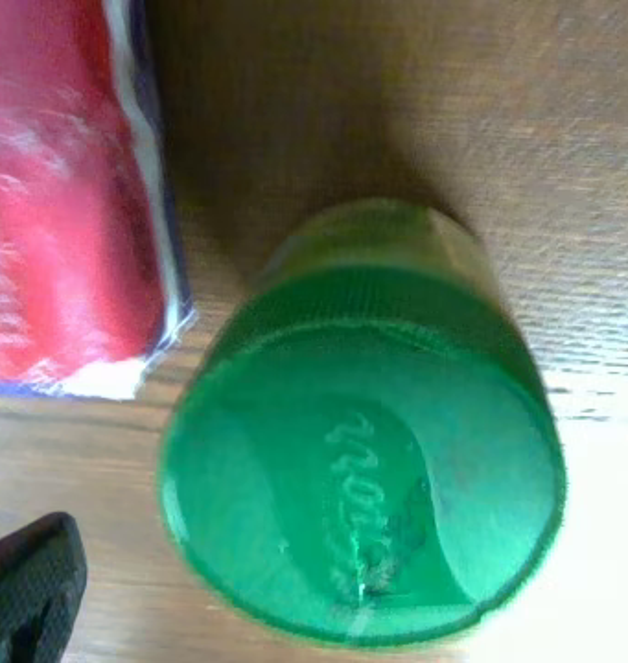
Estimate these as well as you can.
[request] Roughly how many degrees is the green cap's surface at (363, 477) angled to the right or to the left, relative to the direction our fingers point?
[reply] Left by 1 degree.
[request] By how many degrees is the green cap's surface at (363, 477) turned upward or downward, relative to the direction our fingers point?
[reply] Up by 9 degrees.
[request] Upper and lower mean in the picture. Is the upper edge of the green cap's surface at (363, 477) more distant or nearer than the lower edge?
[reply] Nearer.
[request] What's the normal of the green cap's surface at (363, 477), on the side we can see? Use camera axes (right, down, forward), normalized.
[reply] [-0.12, 0.27, -0.95]
